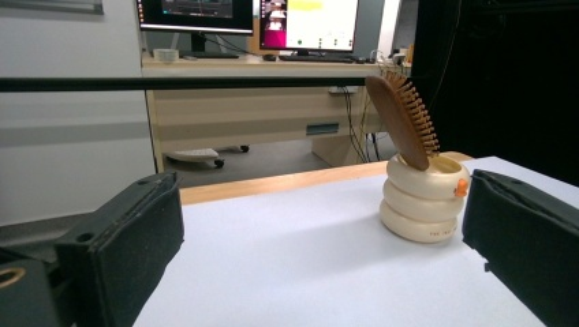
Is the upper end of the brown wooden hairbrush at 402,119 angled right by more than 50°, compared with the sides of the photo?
no
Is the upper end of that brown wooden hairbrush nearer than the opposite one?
yes
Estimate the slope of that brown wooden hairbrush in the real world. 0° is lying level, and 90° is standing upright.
55°
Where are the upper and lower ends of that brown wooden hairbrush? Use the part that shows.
378,70 and 426,169
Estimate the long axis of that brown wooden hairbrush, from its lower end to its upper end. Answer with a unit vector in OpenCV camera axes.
x=-0.53, y=-0.79, z=-0.31
